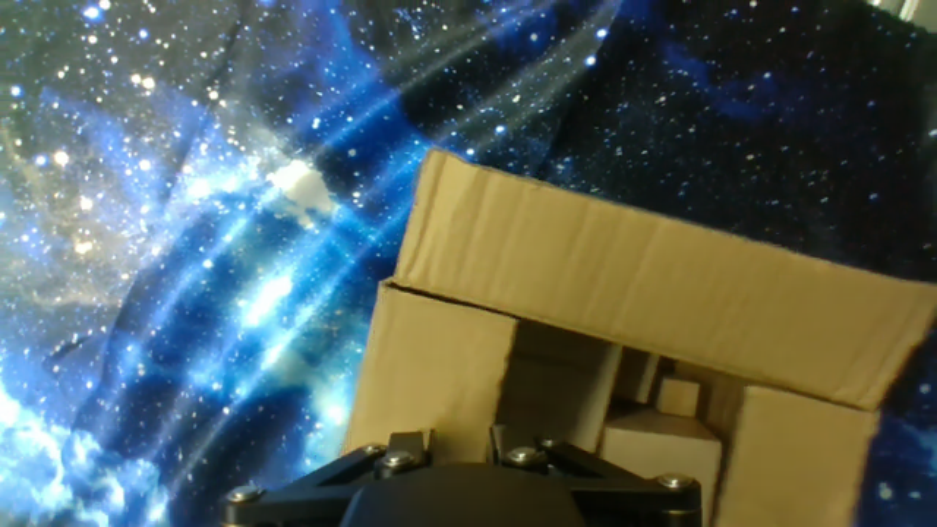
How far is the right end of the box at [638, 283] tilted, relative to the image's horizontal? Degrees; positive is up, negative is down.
-15

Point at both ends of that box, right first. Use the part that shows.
[919, 360] and [407, 219]

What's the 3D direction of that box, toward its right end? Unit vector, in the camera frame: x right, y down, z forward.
(0.96, 0.27, 0.02)

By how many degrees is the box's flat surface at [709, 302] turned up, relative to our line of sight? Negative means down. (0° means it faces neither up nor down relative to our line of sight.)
-29

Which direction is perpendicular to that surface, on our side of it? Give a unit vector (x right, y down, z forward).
(-0.09, 0.43, -0.90)

